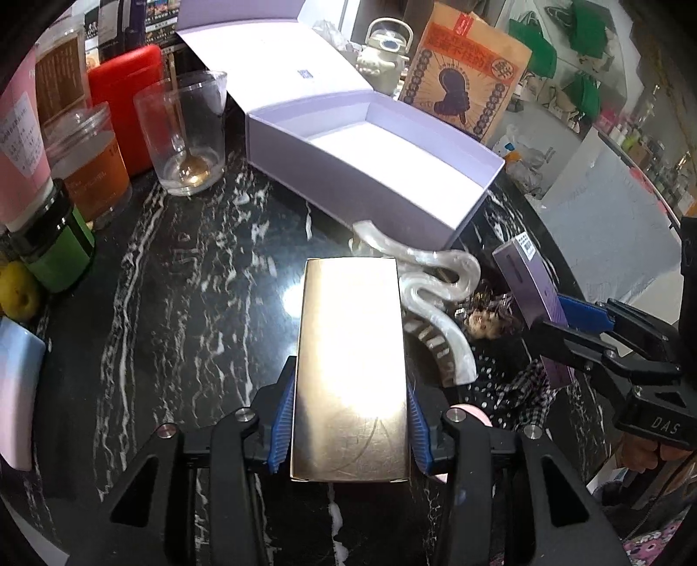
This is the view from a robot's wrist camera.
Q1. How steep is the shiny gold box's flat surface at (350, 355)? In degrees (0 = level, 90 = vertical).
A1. 13°

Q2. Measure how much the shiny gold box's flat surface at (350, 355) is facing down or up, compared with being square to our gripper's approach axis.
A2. Up by 45°

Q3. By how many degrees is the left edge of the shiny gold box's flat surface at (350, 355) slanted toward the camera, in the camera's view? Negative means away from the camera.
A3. -1

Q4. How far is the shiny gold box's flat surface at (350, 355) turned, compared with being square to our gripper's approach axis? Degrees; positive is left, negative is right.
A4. 4

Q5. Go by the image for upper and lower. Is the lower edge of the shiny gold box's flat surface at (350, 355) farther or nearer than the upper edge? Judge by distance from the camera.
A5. Nearer

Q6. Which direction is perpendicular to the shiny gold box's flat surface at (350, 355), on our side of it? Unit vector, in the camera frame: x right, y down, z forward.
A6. x=-0.03, y=-0.53, z=-0.85

